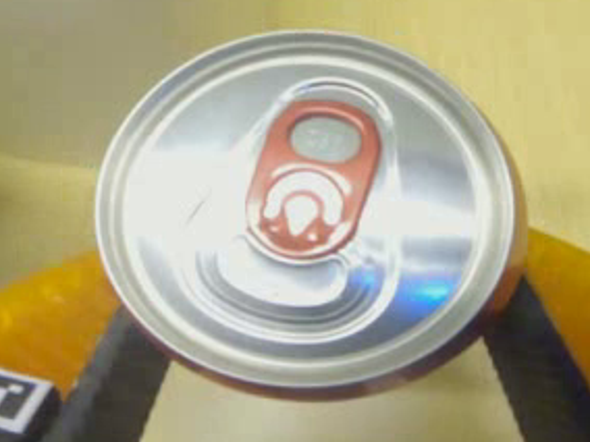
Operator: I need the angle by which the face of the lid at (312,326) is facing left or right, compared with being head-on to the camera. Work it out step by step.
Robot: Normal (right, down, forward): (-0.09, -0.03, -1.00)
Result: 4 degrees left.
